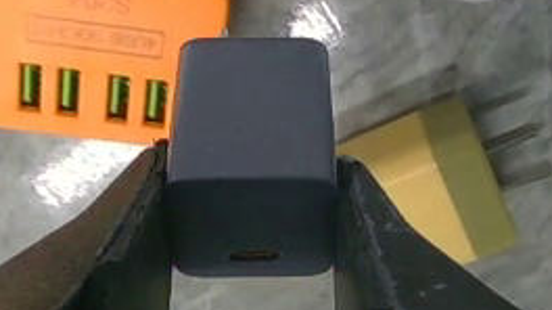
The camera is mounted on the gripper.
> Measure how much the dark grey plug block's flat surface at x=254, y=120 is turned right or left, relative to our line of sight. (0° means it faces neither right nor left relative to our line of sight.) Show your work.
Normal (right, down, forward): x=-0.01, y=-0.62, z=-0.78
Result: left by 2 degrees
